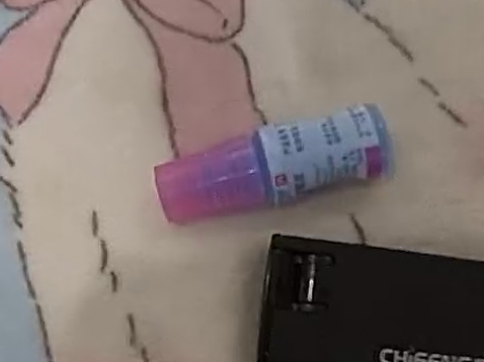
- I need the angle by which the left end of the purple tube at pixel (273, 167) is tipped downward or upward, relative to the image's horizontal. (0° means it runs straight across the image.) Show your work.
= Ends: left (159, 199); right (389, 138)
Result: 15° down
